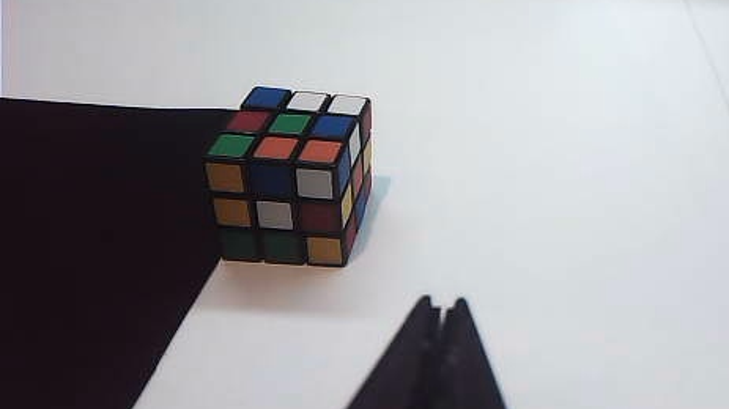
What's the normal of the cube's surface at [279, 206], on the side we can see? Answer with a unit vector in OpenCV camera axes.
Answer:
x=-0.19, y=0.65, z=-0.74
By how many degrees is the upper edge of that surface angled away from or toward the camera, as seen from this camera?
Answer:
42° toward
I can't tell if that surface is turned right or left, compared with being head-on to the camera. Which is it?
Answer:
left
